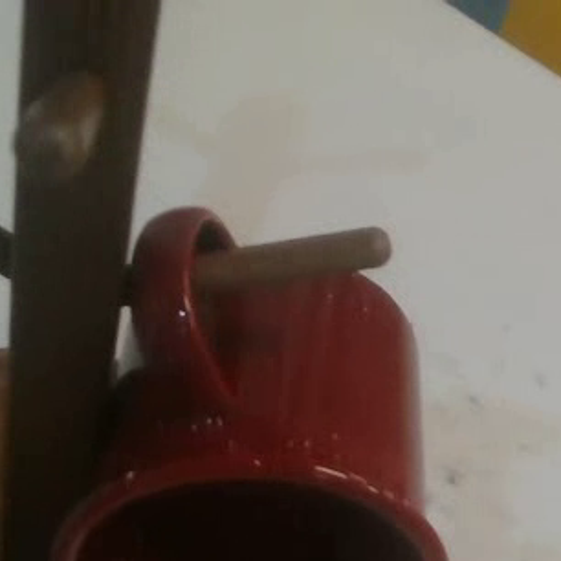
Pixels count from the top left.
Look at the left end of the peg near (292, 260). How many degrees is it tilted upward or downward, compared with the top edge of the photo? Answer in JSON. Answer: {"direction": "down", "degrees": 9}
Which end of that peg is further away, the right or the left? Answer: Left
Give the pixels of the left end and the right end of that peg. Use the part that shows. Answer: (191, 275) and (391, 245)
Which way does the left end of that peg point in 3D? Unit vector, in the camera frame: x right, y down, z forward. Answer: x=-0.94, y=0.15, z=0.31
